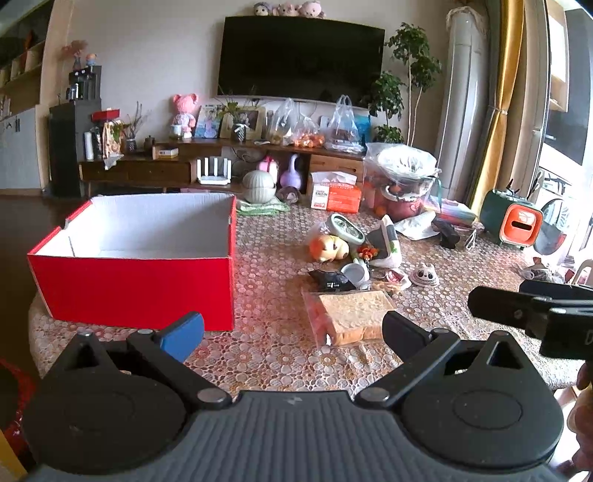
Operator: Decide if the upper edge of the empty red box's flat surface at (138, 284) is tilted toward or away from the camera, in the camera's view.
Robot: toward
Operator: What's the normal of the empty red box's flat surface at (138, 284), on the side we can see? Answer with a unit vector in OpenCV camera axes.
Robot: [0.18, 0.50, -0.85]
